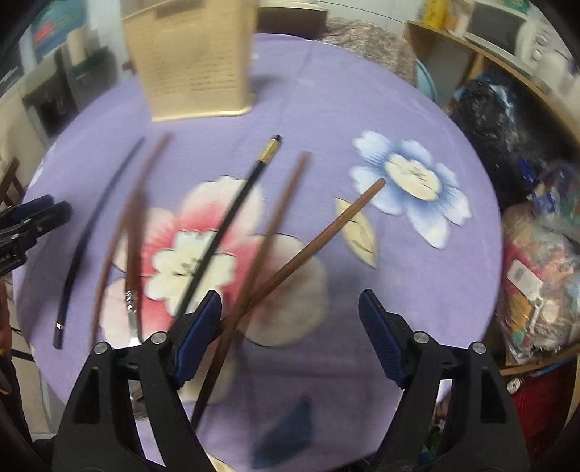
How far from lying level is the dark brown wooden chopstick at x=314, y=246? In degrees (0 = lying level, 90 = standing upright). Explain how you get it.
Ends: right x=384, y=180; left x=243, y=309
Axis, left to right (right, down, forward): x=0.71, y=-0.59, z=0.37
Up: x=0.06, y=-0.48, z=-0.88
Result: 0°
